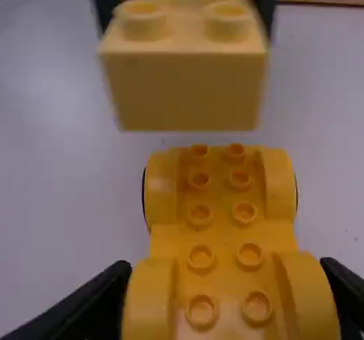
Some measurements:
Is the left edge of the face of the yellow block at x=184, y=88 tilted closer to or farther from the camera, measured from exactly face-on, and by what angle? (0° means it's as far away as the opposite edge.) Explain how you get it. Normal (right, down, forward): x=-0.04, y=0.66, z=-0.75
Result: 3° farther from the camera.
